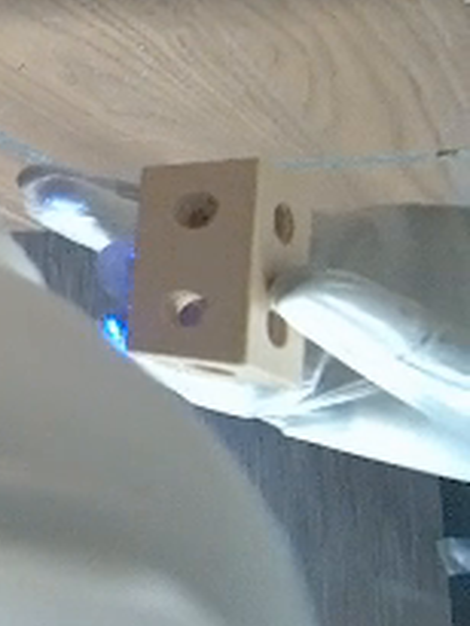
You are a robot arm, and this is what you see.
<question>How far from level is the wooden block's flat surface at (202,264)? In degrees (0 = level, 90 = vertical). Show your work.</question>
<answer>Normal (right, down, forward): x=-0.21, y=-0.10, z=-0.97
Up: x=-0.02, y=0.99, z=-0.11
Result: 90 degrees</answer>
